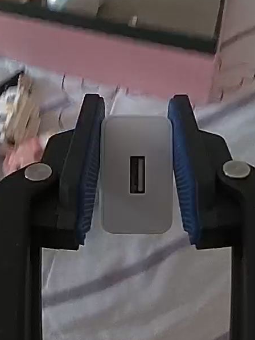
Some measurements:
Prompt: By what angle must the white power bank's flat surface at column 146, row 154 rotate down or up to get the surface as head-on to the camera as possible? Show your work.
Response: Normal (right, down, forward): [0.00, -0.31, -0.95]
Result: Turn it down by 21°

